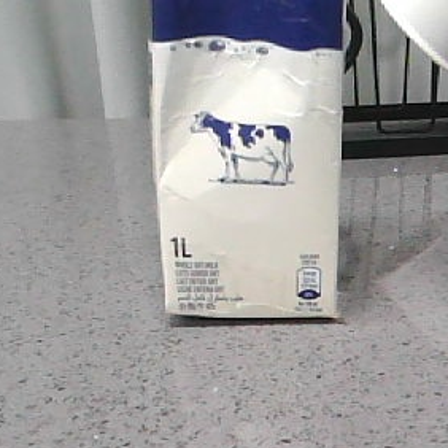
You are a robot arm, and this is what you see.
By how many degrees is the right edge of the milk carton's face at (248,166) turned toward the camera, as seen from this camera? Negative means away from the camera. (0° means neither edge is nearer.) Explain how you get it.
Normal (right, down, forward): [-0.11, 0.29, -0.95]
Result: 5
